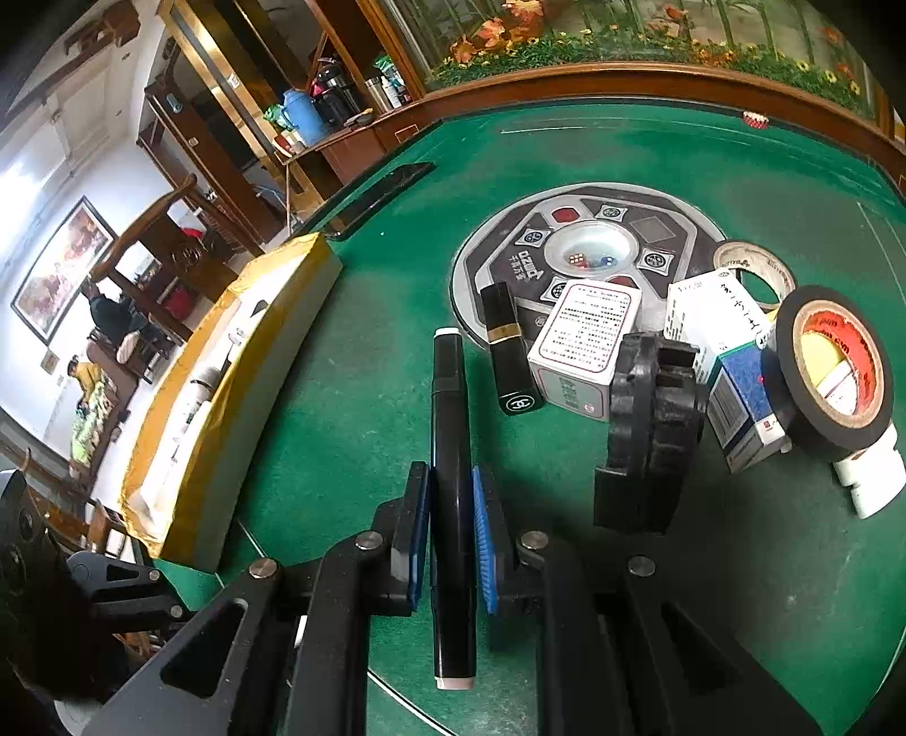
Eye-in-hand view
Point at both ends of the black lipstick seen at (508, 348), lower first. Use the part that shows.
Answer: (519, 414) and (495, 282)
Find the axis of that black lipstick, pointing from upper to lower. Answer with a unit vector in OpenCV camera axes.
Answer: [0.04, 0.80, -0.60]
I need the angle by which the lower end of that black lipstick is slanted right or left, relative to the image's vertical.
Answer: 10 degrees right
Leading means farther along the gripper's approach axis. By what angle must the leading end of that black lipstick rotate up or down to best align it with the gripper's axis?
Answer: turn it 40 degrees down
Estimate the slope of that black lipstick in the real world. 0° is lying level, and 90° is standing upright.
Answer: 1 degree
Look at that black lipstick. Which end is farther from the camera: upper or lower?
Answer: upper
